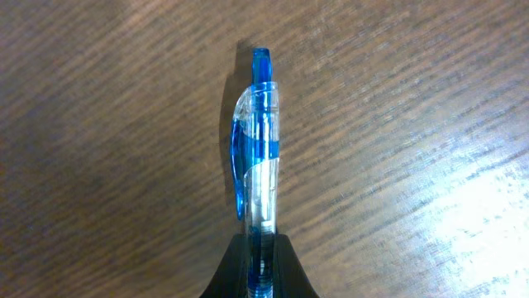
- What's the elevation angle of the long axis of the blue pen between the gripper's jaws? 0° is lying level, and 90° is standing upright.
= 5 degrees
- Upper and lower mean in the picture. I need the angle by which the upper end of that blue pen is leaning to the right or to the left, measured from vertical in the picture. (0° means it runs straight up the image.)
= 1 degree to the left
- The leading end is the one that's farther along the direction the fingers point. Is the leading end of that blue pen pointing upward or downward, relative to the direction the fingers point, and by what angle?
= 70 degrees upward
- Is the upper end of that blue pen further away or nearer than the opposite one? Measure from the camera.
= Nearer
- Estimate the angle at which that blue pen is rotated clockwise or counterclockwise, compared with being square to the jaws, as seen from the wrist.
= 1 degree counterclockwise
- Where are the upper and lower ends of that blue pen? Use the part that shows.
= (x=256, y=48) and (x=258, y=297)
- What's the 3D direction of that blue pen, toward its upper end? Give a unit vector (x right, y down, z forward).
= [-0.01, -1.00, -0.08]
